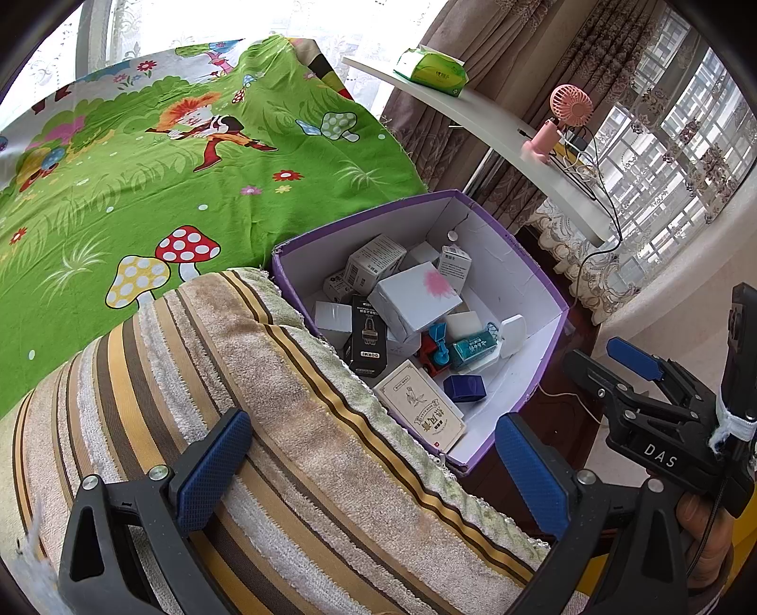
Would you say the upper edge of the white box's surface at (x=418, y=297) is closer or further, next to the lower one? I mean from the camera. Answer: further
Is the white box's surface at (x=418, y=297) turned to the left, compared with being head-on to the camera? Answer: no
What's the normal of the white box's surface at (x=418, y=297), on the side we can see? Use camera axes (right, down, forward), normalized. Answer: (0.34, -0.50, -0.79)
